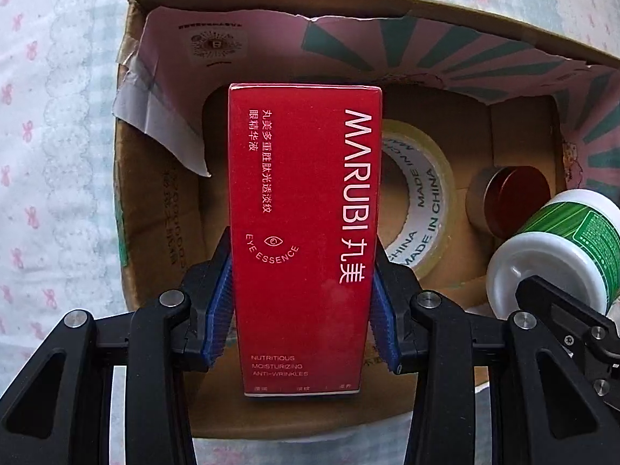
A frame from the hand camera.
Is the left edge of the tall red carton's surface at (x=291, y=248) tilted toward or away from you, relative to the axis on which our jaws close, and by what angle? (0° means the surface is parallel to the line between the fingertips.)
1 deg away from me

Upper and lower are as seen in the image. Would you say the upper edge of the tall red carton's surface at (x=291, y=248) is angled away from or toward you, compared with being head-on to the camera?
toward me

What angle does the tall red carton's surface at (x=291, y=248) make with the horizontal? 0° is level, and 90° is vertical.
11 deg

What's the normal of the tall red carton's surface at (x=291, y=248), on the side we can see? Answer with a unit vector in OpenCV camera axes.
[0.03, 0.31, -0.95]

